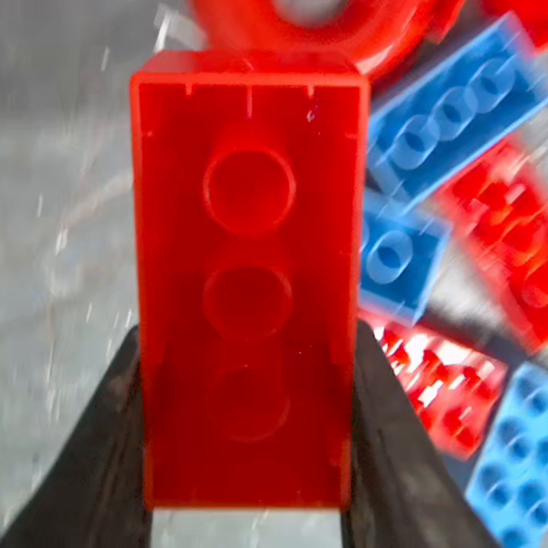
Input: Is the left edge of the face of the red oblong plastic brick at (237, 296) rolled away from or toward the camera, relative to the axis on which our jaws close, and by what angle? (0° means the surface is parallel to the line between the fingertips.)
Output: 2° away from the camera
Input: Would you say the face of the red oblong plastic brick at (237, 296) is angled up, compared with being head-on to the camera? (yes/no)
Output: no
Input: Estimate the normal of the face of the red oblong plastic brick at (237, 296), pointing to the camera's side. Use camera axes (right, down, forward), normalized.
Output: x=0.02, y=0.45, z=-0.89
